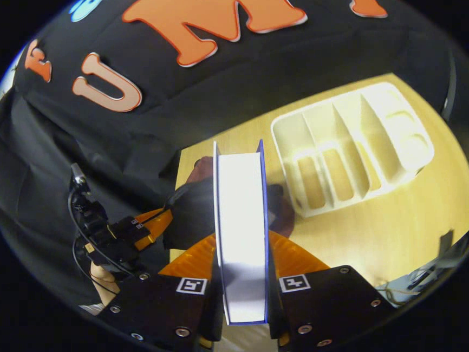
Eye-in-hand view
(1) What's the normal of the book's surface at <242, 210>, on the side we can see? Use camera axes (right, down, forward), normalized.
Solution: [0.00, -0.11, -0.99]
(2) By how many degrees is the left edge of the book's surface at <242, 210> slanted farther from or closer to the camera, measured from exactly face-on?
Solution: Closer to the camera by 2 deg
